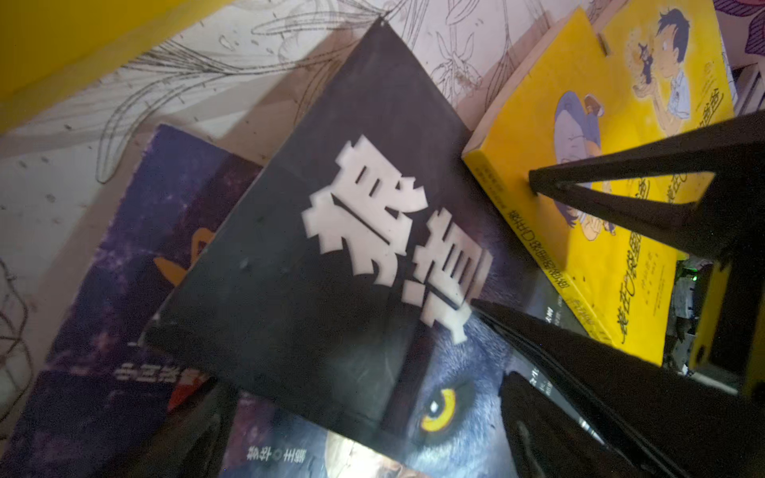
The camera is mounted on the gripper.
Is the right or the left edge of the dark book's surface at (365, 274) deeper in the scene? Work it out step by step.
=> Normal (right, down, forward): x=0.52, y=-0.08, z=-0.85
Result: right
